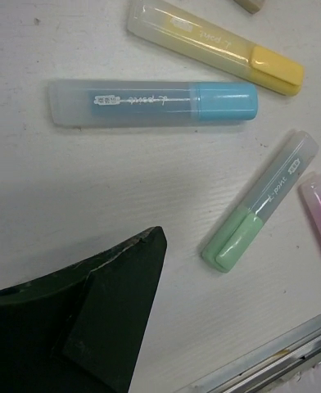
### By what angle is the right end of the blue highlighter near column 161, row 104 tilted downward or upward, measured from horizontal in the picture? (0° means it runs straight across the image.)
0 degrees

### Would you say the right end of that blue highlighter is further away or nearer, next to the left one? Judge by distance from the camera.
Further away

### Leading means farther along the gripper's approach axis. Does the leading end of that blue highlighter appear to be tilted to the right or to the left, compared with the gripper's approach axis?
Right

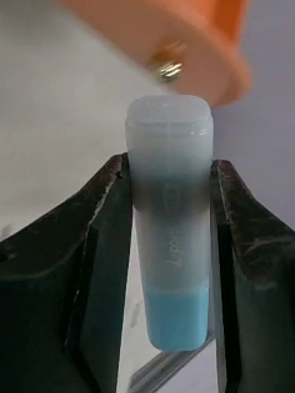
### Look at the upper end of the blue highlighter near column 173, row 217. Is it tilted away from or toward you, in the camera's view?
Toward

